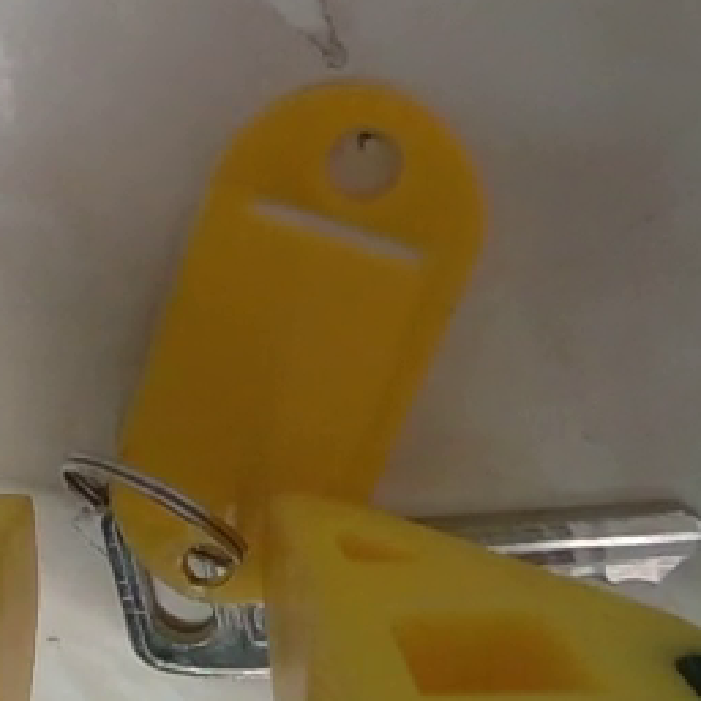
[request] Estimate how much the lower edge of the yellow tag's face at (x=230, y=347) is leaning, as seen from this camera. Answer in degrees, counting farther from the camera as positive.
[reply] 27
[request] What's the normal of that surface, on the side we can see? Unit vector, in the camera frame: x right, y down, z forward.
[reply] [0.04, 0.45, -0.89]
